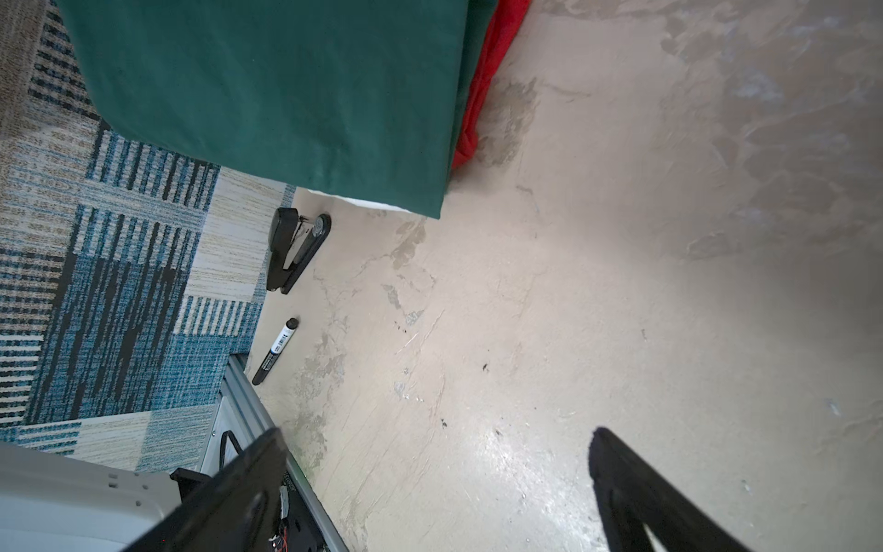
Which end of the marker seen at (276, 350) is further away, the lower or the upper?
lower

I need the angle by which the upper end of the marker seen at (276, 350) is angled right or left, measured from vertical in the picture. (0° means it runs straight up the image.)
32 deg right

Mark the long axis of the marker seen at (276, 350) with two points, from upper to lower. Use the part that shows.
(295, 318) and (254, 385)

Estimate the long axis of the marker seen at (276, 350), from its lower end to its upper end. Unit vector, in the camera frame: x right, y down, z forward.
x=0.61, y=-0.72, z=-0.35

